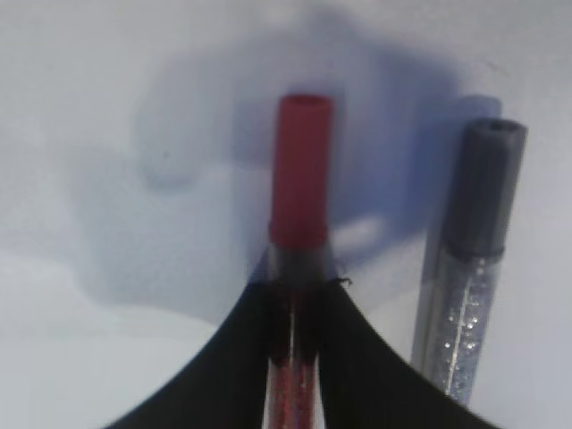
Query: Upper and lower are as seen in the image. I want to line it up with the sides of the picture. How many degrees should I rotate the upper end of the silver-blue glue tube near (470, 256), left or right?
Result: turn it 11° left
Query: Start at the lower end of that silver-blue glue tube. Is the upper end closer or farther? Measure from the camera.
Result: closer
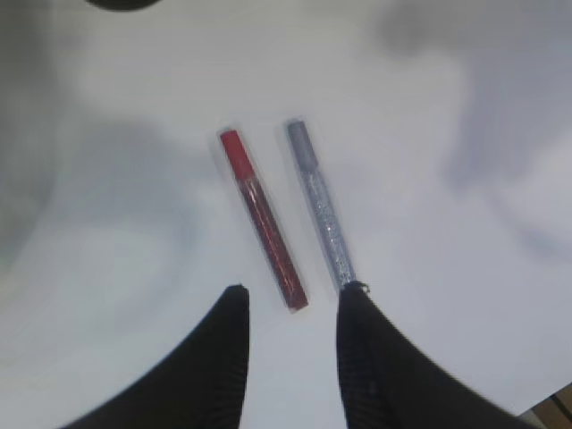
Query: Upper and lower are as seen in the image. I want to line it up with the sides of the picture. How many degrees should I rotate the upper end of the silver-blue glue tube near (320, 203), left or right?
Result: turn it 18° right
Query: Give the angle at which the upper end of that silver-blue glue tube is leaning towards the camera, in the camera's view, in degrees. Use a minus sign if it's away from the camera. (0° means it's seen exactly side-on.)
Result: 4
